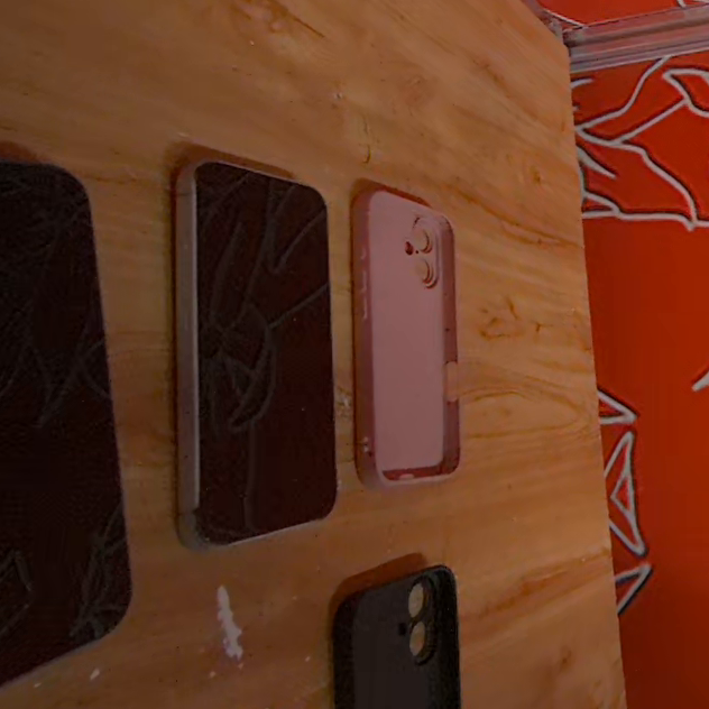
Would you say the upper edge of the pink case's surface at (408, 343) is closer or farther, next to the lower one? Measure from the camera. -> farther
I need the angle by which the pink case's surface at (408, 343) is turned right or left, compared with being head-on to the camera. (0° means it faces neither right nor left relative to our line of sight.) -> 57 degrees right
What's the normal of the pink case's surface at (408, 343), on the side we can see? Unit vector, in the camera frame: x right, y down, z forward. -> x=0.81, y=-0.12, z=-0.57
